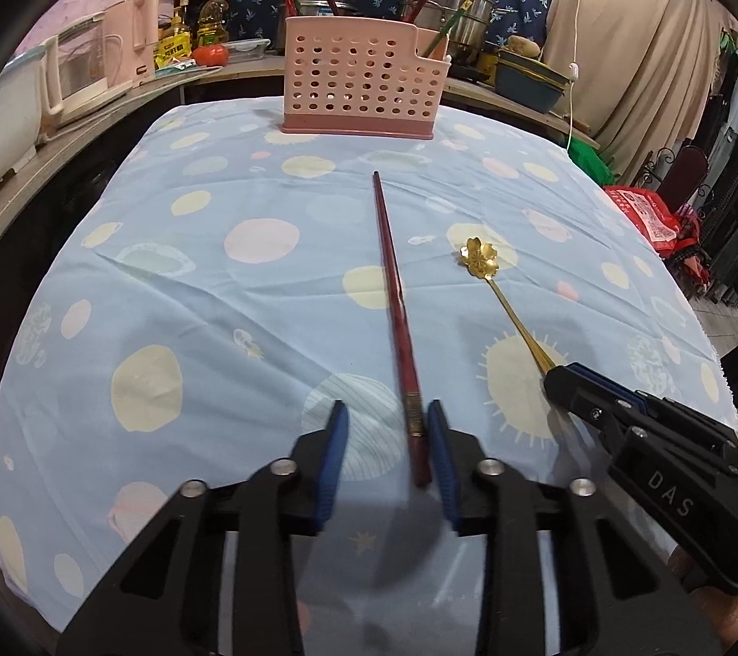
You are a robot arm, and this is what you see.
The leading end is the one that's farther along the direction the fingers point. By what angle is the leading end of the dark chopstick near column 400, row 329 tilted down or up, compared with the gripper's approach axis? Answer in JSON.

{"direction": "up", "degrees": 40}

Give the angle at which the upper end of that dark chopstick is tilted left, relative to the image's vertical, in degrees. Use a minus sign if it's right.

9

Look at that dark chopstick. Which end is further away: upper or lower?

Upper.

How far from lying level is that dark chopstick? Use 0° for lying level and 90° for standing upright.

1°.

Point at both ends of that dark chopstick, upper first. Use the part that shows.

column 374, row 171 and column 423, row 486

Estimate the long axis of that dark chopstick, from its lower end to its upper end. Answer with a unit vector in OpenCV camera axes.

(-0.07, -0.82, 0.57)

